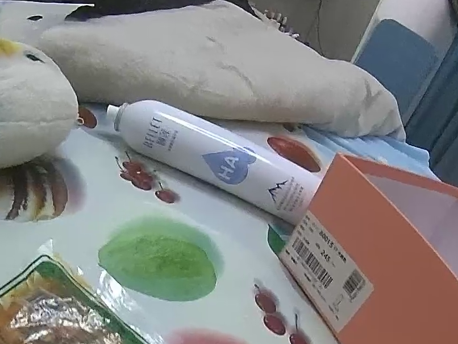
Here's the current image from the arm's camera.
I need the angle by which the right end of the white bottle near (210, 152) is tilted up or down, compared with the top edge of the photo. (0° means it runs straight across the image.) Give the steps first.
Ends: right (309, 205); left (106, 109)
Result: down by 26°
